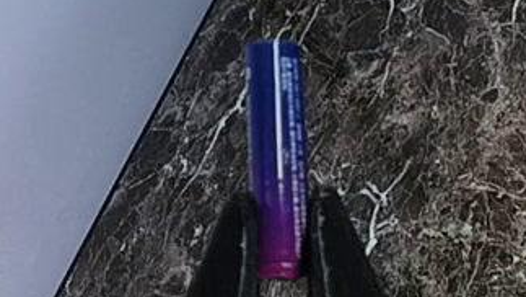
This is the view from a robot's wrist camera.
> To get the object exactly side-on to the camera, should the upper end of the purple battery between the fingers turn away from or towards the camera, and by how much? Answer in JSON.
{"turn": "towards", "degrees": 7}
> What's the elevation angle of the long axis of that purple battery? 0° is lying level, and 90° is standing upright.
26 degrees
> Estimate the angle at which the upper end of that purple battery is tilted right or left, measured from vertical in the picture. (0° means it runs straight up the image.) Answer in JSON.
{"direction": "left", "degrees": 2}
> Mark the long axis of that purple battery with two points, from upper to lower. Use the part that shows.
(275, 39) and (282, 278)
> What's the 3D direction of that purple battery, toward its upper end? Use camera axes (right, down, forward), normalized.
x=-0.02, y=-0.99, z=0.13
